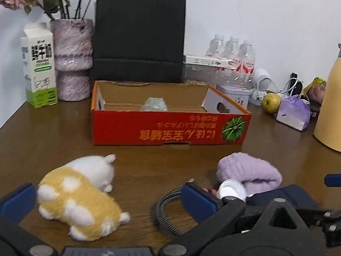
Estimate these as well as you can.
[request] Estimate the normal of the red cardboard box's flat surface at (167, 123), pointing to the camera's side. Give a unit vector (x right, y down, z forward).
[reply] [0.26, 0.46, -0.85]
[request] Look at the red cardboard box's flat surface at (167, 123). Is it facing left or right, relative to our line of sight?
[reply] right
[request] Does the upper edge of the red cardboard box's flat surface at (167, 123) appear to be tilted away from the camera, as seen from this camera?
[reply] no
